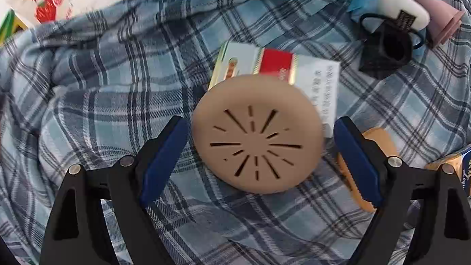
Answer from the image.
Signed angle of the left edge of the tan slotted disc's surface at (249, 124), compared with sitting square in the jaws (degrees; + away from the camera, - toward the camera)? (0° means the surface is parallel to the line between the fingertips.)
9
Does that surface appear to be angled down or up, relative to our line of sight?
Down.
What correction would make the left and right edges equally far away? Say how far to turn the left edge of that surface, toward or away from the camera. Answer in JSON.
{"turn": "toward", "degrees": 12}
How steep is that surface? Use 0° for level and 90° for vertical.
31 degrees.
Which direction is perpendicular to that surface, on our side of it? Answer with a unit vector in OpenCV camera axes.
[-0.25, 0.42, -0.87]
